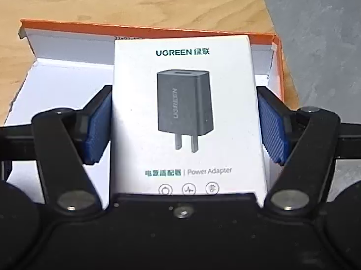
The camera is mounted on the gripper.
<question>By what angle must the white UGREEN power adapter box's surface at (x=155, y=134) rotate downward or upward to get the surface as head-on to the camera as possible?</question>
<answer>Turn it down by 18 degrees</answer>
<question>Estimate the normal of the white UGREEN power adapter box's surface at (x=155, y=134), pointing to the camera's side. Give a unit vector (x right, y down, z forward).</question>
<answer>[-0.02, -0.31, -0.95]</answer>
